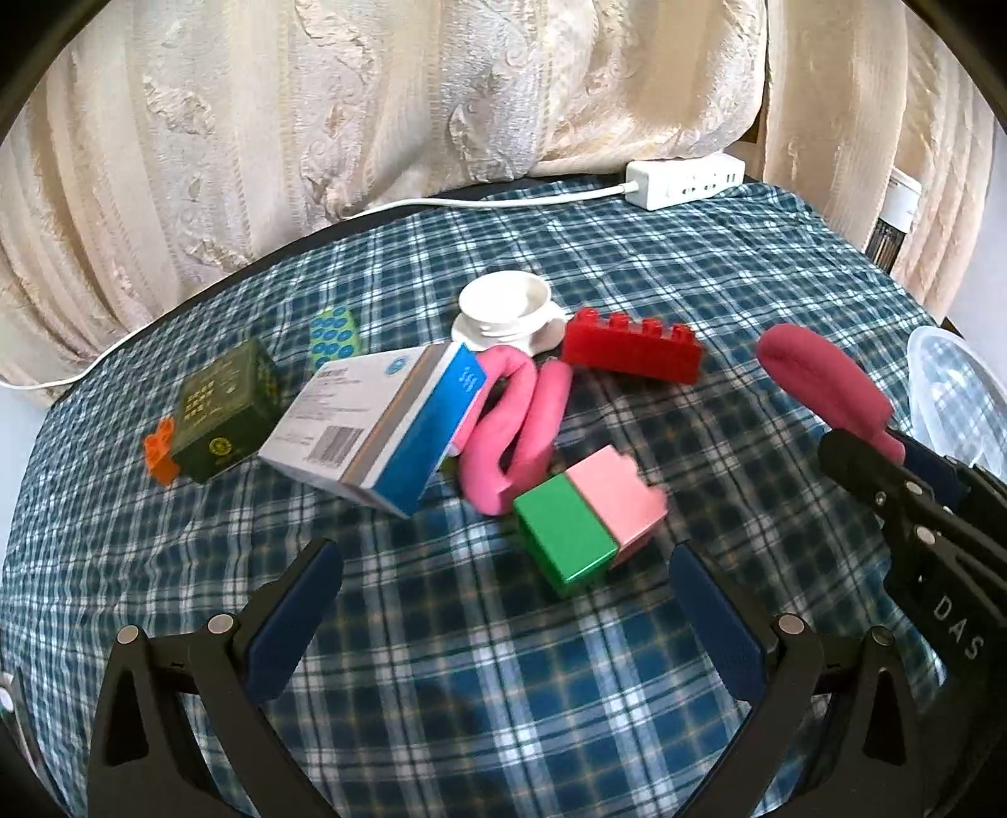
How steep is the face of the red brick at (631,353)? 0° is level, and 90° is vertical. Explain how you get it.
Normal (right, down, forward): x=-0.36, y=0.39, z=-0.85
Up: x=-0.11, y=-0.62, z=-0.78
Result: 63°
